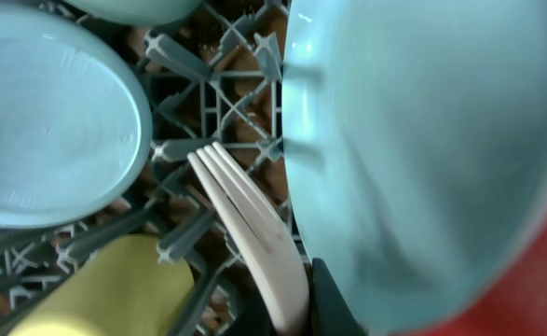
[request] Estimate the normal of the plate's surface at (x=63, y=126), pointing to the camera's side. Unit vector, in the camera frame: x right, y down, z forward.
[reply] [0.64, 0.21, -0.74]
